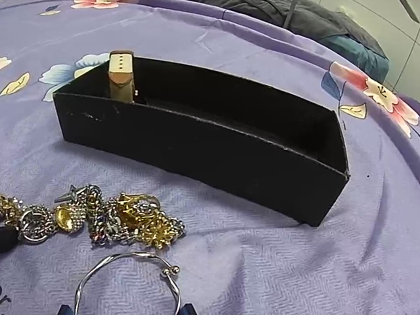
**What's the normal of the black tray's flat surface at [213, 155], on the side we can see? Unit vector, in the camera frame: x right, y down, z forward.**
[-0.30, 0.53, -0.79]

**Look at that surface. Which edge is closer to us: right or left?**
Right.

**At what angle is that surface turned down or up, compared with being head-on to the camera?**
Down by 33°.

